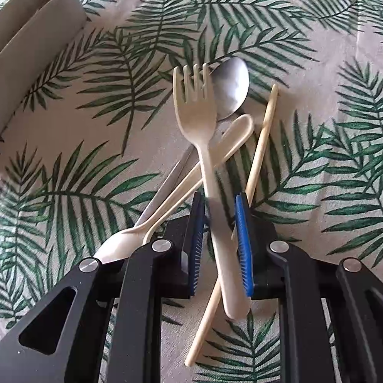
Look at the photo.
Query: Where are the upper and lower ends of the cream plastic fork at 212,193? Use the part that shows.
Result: 188,65 and 239,318
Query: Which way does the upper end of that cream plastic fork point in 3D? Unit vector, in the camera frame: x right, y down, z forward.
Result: x=-0.17, y=-0.97, z=0.15
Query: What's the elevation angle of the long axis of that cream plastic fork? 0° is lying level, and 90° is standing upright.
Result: 2 degrees
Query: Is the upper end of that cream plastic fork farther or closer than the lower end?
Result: Farther
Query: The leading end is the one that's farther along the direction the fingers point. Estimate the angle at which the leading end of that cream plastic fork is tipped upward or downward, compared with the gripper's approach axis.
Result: 56 degrees upward
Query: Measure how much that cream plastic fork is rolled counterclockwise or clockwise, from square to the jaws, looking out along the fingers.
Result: 14 degrees counterclockwise
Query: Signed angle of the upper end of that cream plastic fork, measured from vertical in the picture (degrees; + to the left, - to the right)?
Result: 11
